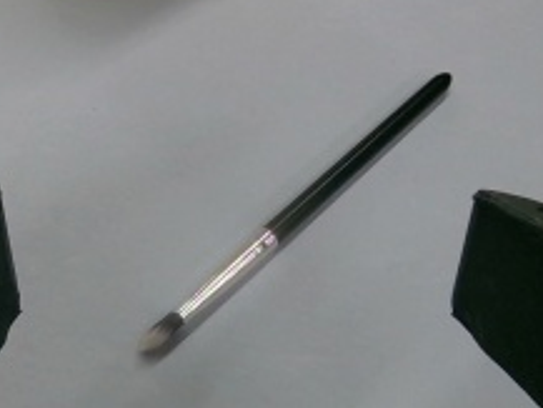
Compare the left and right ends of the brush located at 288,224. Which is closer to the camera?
left
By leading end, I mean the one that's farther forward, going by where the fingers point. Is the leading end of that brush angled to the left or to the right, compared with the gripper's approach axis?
right
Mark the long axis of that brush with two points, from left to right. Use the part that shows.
143,358 and 450,74
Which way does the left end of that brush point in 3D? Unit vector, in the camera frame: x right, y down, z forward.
(-0.66, 0.59, -0.46)
